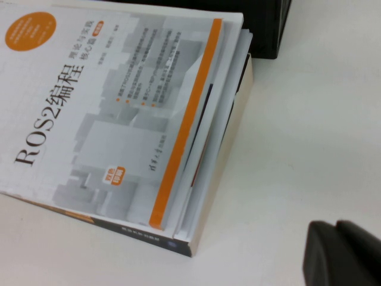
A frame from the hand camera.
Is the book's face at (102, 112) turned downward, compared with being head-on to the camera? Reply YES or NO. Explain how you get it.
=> Normal (right, down, forward): (-0.12, -0.47, -0.87)
Result: NO
